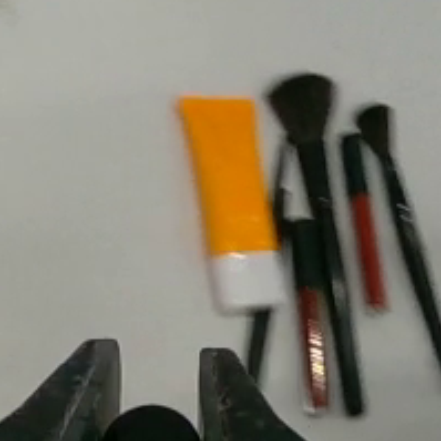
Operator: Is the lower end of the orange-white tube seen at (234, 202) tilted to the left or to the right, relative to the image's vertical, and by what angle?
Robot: 7° to the right.
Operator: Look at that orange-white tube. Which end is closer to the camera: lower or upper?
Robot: The lower end.
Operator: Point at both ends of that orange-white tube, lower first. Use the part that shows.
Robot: (247, 310) and (220, 92)
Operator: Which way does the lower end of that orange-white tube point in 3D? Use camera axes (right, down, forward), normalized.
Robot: [0.11, 0.93, -0.35]
